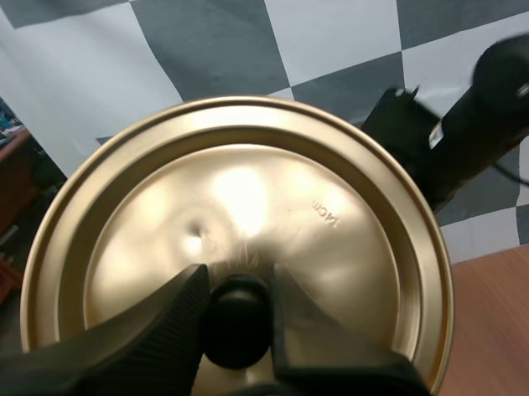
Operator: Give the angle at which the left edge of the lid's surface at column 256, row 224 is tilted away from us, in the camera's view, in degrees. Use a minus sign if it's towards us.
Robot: 0
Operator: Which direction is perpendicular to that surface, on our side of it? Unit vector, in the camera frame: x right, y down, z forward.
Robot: (0.02, -0.14, -0.99)
